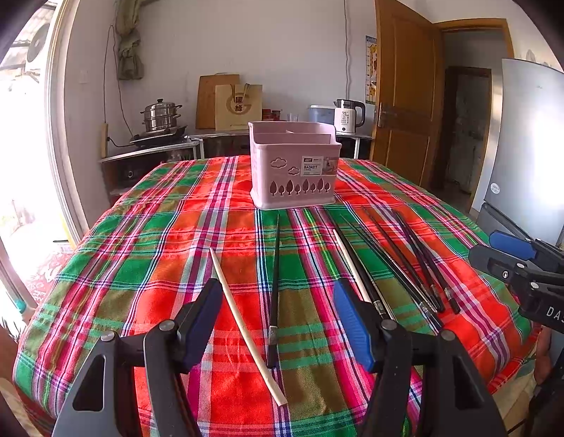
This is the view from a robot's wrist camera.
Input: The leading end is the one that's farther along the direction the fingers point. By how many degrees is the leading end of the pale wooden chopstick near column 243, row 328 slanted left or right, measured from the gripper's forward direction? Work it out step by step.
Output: Ends: upper column 210, row 247; lower column 283, row 404
Axis, lower to upper (right, down, forward): (-0.45, -0.44, 0.77)
Fingers: (-0.02, -0.23, 0.97)
Result: 27 degrees left
